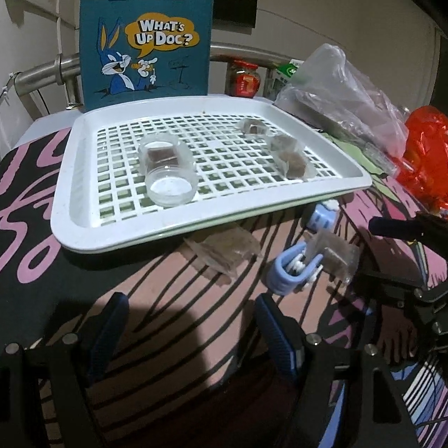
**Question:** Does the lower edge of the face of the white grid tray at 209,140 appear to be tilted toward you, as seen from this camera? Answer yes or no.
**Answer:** yes

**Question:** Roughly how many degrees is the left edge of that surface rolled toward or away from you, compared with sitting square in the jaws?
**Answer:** 2° toward

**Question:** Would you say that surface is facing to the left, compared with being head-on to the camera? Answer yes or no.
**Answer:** no

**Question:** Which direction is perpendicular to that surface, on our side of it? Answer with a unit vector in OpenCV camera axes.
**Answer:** x=0.16, y=-0.67, z=-0.72

